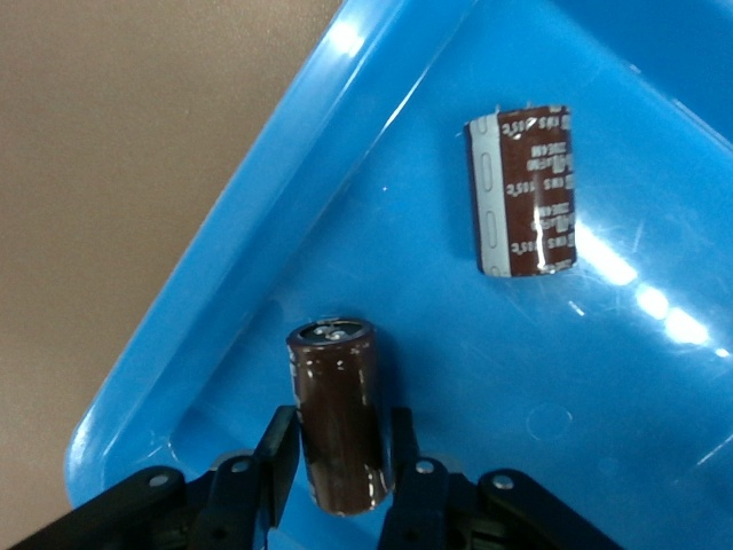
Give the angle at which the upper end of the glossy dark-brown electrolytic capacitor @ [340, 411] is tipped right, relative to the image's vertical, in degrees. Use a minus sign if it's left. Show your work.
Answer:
Ends: upper [331, 319]; lower [351, 514]
Result: -6
